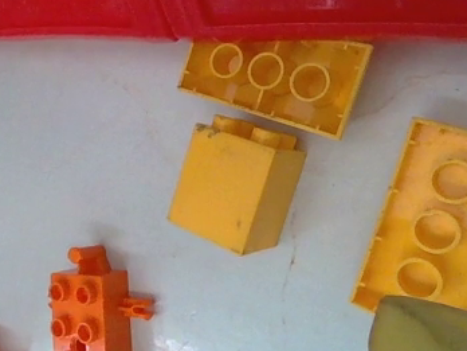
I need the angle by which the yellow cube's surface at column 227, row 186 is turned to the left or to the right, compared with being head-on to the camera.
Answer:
left by 26°
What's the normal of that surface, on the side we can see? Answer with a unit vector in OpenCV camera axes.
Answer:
[-0.42, 0.00, -0.91]
